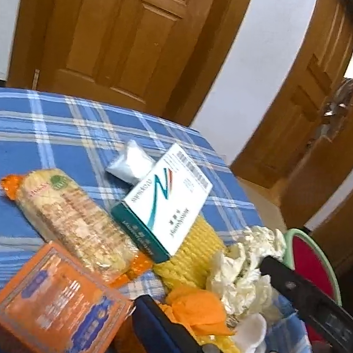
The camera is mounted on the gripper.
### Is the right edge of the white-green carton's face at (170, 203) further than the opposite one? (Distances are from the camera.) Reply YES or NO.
YES

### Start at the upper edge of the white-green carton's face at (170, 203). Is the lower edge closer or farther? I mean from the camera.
closer

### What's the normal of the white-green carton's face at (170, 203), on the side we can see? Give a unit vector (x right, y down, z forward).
(0.63, -0.47, -0.61)

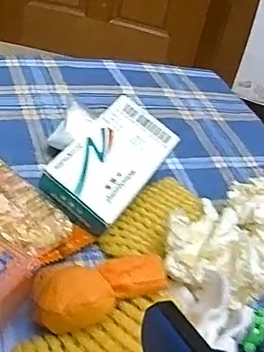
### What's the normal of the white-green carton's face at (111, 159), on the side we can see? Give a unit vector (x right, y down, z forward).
(0.37, -0.52, -0.77)

